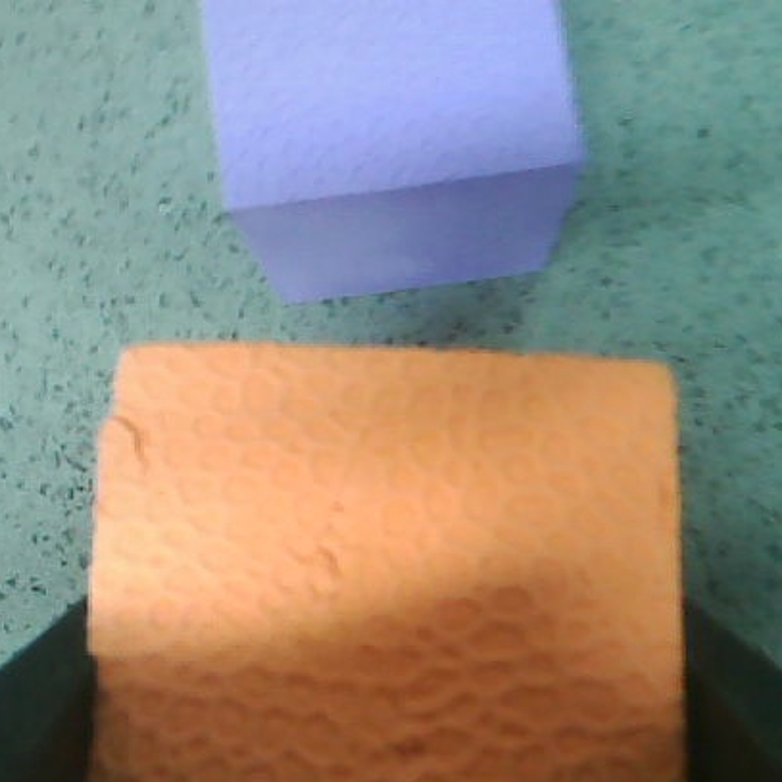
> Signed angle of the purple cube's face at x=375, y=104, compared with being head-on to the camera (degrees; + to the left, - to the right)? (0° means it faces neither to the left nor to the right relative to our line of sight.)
5
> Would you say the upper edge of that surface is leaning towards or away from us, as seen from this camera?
Away from us
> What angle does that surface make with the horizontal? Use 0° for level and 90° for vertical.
1°
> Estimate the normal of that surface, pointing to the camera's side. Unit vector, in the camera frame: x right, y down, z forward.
x=-0.06, y=-0.20, z=-0.98
